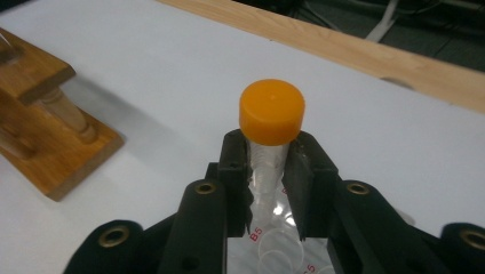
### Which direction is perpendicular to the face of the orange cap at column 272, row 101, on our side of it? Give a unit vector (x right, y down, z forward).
x=-0.02, y=-0.54, z=-0.84

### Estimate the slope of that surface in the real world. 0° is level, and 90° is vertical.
5 degrees

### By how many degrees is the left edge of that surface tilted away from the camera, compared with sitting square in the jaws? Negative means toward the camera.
2

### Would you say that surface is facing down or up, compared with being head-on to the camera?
up

